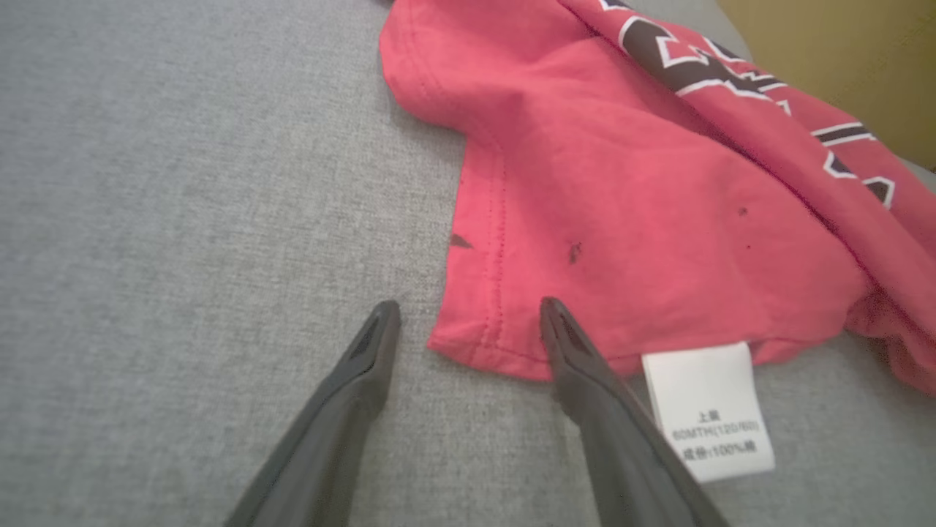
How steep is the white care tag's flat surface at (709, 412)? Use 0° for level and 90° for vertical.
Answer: 16°
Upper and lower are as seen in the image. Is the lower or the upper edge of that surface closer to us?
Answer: lower
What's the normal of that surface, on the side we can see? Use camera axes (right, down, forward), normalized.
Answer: x=-0.05, y=-0.49, z=-0.87
